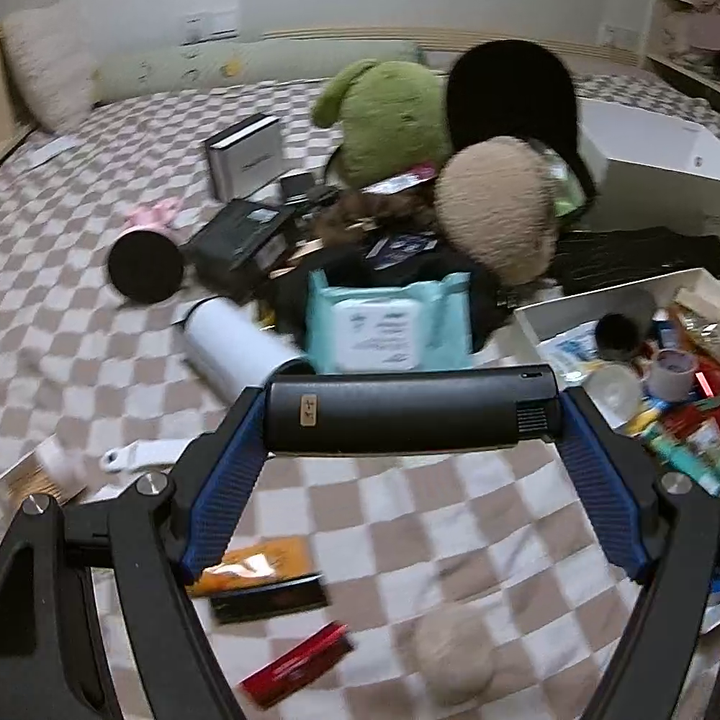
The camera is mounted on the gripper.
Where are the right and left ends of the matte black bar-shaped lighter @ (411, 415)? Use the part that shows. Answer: (559, 399) and (262, 420)
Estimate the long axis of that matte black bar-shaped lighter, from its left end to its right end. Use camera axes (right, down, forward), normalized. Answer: [0.99, -0.06, -0.11]
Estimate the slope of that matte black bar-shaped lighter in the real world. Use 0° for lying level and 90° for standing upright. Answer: 5 degrees
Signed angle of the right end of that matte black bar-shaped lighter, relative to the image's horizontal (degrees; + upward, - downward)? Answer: 4
